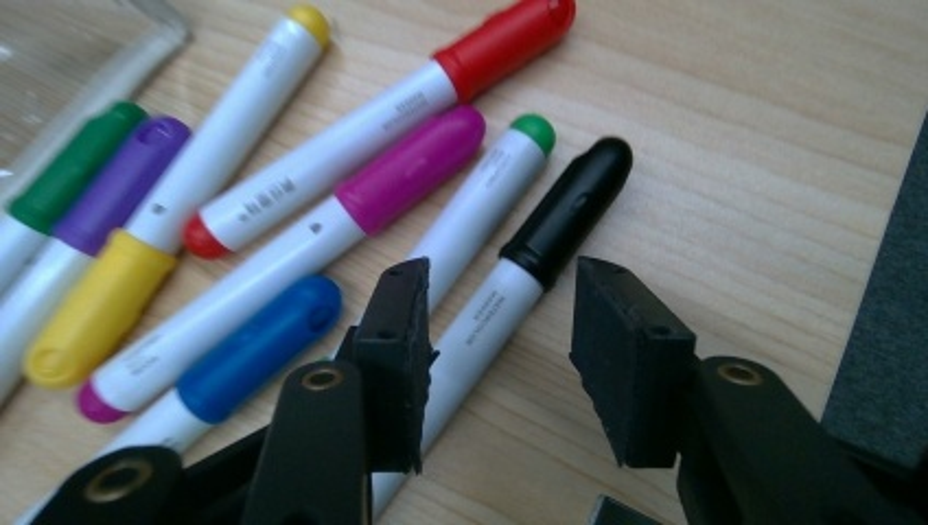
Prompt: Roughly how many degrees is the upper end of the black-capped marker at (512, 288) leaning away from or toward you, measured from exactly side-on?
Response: 8 degrees away from me.

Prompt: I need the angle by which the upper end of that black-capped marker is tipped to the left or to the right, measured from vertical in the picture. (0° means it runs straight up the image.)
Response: 35 degrees to the right.

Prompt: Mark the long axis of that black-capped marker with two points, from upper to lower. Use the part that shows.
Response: (618, 138) and (407, 437)

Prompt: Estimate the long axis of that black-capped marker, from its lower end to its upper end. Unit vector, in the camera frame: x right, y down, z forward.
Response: (0.58, -0.81, 0.10)

